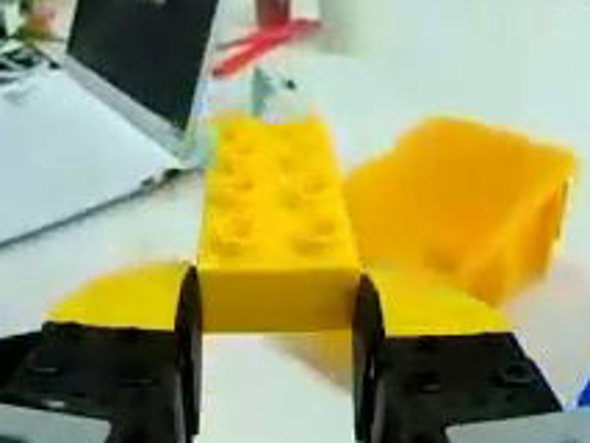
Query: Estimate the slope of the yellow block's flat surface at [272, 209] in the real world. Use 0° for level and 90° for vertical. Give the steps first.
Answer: Normal (right, down, forward): (-0.03, -0.80, -0.61)
Up: (-0.08, -0.80, -0.59)
Result: 3°
